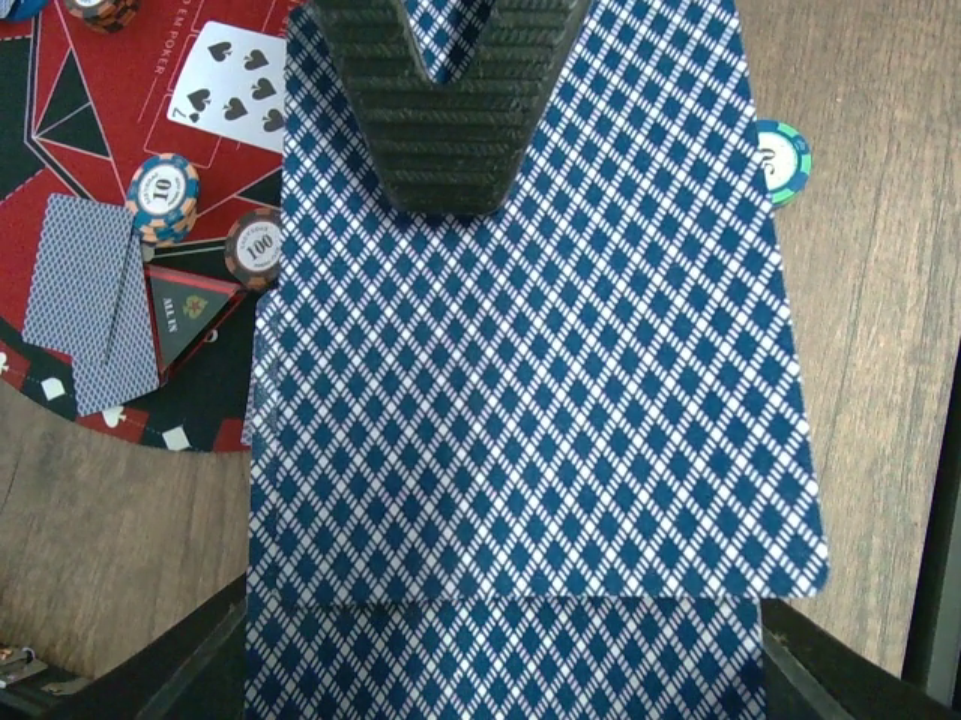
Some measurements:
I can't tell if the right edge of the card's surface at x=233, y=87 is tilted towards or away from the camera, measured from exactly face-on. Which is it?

towards the camera

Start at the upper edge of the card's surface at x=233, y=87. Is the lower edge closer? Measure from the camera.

yes

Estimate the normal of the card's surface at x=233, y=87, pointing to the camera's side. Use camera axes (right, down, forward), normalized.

(-0.19, -0.11, -0.97)

